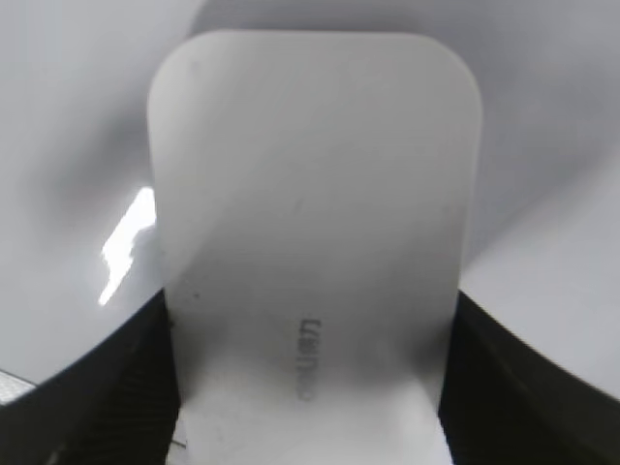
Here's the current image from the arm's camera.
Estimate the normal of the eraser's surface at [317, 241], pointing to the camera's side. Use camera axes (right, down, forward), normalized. (-0.04, 0.39, -0.92)
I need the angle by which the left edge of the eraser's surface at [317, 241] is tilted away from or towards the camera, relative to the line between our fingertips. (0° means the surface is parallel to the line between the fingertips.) Away from the camera by 3°.
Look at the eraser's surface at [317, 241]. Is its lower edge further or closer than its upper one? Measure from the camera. Further.
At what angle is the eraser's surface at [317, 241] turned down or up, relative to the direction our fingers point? Up by 4°.
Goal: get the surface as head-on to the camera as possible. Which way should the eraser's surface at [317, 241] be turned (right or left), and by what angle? Turn it right by 1°.
